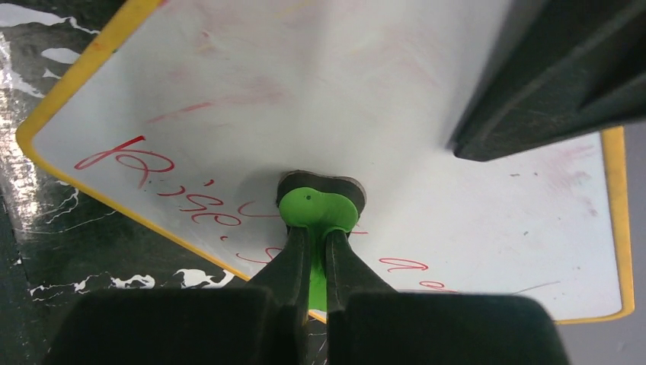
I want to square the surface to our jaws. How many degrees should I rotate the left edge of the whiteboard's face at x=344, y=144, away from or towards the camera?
Turn it towards the camera by 4°.

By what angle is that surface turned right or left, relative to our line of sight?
Left by 1°.

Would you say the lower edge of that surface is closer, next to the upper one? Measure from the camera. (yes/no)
No.

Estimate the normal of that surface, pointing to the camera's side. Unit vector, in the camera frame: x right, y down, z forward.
[-0.06, 0.71, -0.70]

